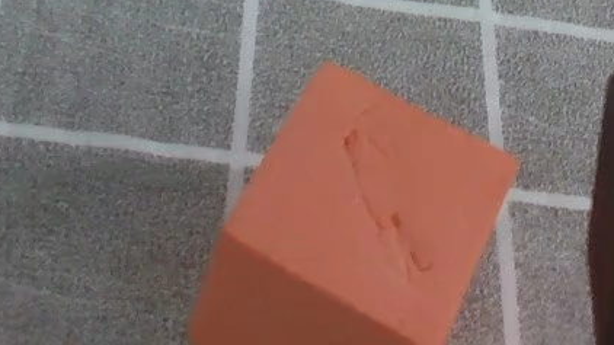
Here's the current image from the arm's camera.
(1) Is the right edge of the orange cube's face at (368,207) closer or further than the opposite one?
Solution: further
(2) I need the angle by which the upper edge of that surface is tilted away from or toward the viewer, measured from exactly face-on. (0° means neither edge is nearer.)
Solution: 30 degrees away
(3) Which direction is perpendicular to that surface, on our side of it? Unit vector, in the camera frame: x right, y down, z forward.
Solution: x=0.20, y=-0.51, z=-0.84
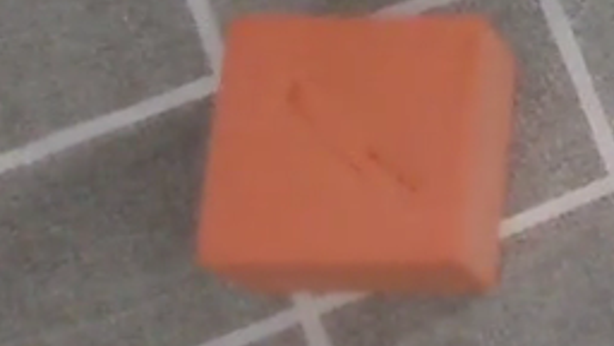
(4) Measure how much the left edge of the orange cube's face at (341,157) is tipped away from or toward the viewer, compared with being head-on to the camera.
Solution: 11 degrees away
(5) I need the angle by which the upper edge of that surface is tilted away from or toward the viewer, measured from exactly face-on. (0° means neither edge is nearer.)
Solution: 10 degrees away
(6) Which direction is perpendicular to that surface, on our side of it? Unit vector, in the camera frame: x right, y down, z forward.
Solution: x=-0.20, y=-0.16, z=-0.97
